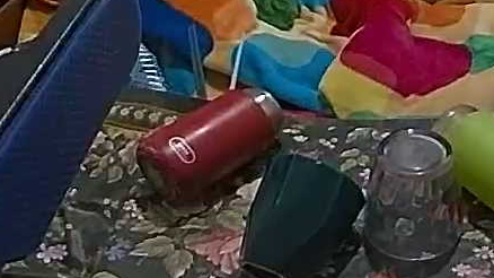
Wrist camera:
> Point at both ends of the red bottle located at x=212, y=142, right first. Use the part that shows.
x=277, y=102 and x=147, y=180
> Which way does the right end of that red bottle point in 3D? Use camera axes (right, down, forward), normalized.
x=0.73, y=-0.49, z=0.48
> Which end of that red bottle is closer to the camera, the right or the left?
The left end
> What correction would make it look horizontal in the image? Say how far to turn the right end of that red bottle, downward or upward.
Turn it 31 deg downward
